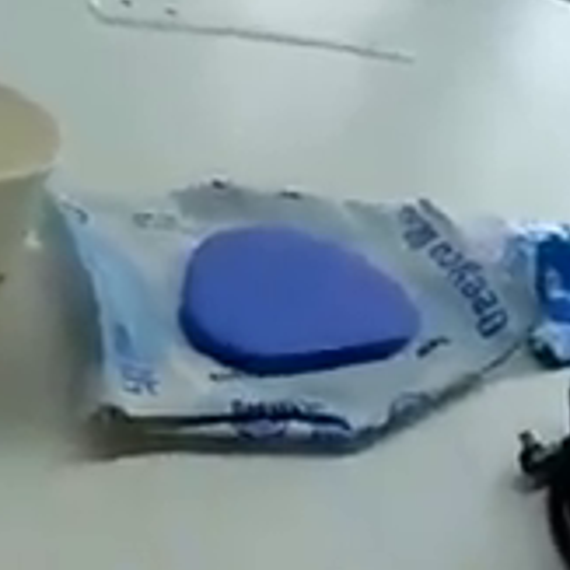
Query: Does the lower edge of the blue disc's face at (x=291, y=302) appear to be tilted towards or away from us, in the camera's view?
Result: Towards us.
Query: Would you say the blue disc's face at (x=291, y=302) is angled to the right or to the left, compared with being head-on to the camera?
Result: To the right.
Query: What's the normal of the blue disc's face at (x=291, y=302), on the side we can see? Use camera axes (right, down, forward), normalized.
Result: x=0.38, y=-0.71, z=-0.59
